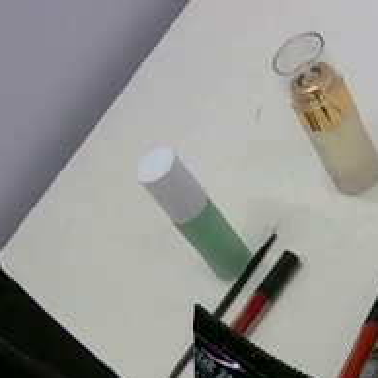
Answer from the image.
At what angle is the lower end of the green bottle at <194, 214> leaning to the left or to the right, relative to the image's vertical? 37° right.
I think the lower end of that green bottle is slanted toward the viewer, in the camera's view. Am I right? No.
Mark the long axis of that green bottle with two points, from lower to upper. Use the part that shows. <239, 273> and <147, 153>
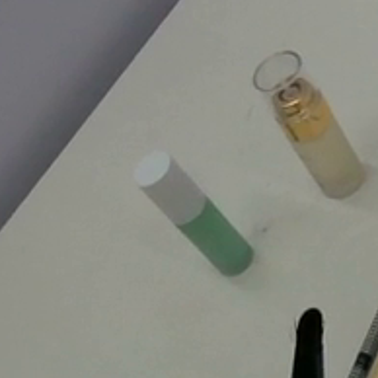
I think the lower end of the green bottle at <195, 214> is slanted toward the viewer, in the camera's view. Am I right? No.
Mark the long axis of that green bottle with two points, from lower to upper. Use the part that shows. <245, 269> and <144, 157>
